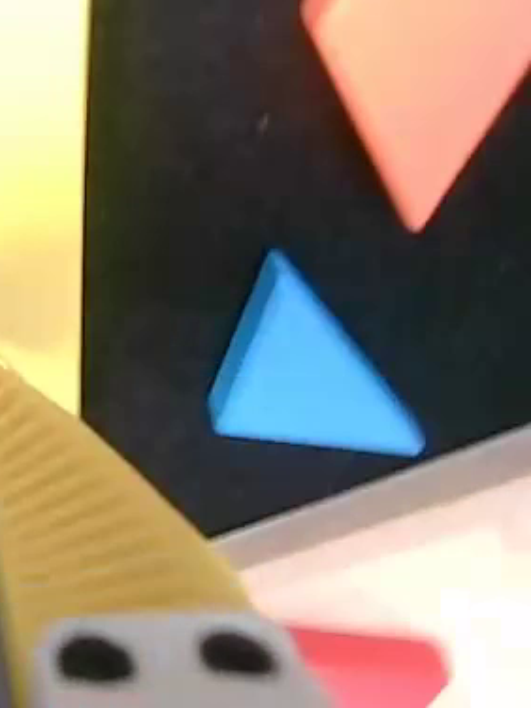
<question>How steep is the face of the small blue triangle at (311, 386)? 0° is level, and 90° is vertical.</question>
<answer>2°</answer>
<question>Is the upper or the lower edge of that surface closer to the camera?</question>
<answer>The upper edge</answer>
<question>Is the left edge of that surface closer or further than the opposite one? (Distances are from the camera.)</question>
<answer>Closer</answer>
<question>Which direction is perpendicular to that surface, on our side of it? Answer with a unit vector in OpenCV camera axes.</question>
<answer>(0.24, 0.69, -0.68)</answer>
